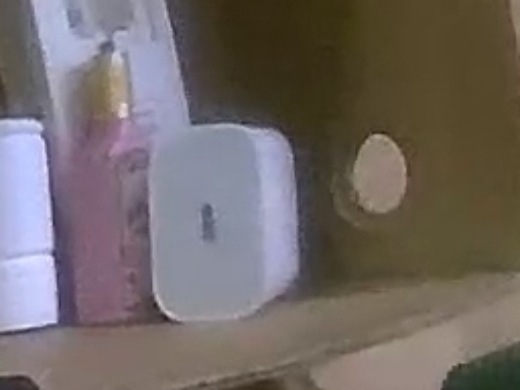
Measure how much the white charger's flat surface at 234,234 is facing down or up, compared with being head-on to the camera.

Down by 3°

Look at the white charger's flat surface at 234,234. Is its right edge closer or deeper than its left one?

Closer

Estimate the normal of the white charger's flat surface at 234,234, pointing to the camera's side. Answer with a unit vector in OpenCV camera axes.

(-0.14, 0.03, -0.99)

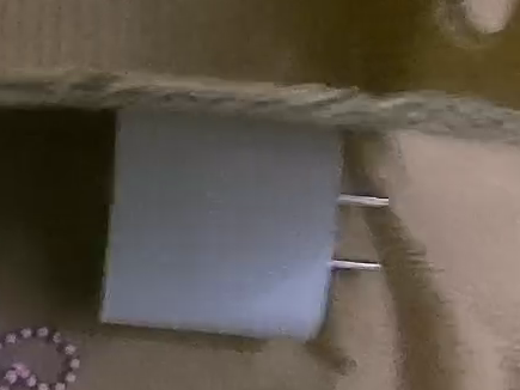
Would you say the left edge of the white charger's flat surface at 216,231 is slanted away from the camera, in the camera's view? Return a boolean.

False

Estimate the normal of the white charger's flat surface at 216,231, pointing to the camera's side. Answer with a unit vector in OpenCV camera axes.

(0.25, 0.05, -0.97)

